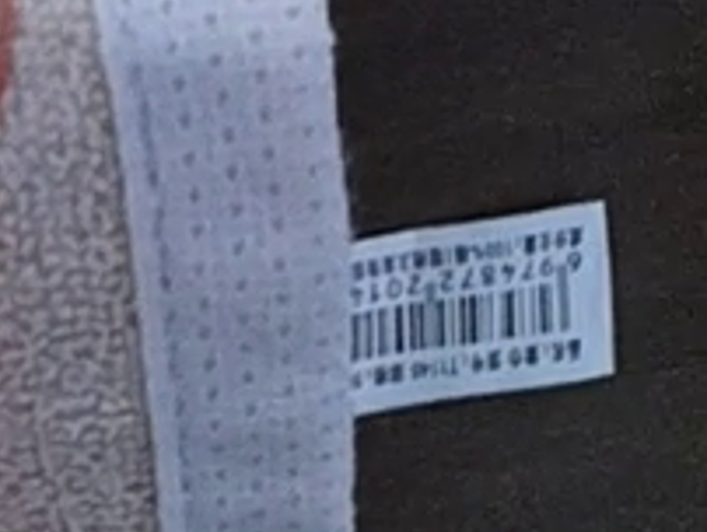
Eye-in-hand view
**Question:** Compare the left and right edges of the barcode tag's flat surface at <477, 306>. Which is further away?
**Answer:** Right

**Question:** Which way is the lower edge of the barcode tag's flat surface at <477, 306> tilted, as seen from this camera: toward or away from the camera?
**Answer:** Away

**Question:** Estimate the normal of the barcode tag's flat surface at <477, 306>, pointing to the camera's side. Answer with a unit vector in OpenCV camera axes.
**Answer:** [0.37, 0.15, -0.92]

